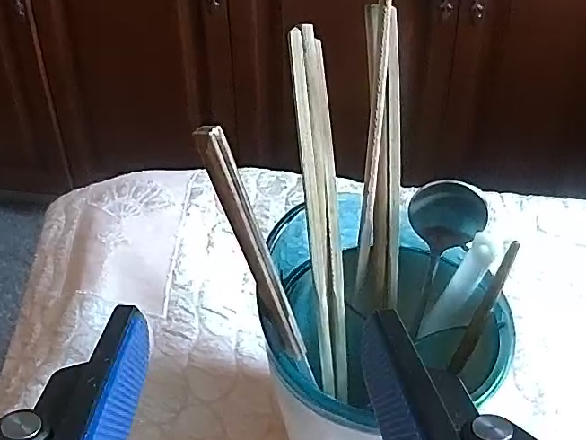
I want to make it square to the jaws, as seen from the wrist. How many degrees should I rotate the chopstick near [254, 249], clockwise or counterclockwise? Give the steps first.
Ends: lower [305, 371]; upper [203, 126]
Axis, upper to lower (right, down, forward): x=0.29, y=0.81, z=0.50
Fingers: x=-0.08, y=-0.31, z=0.95
Result: Turn it 20 degrees clockwise

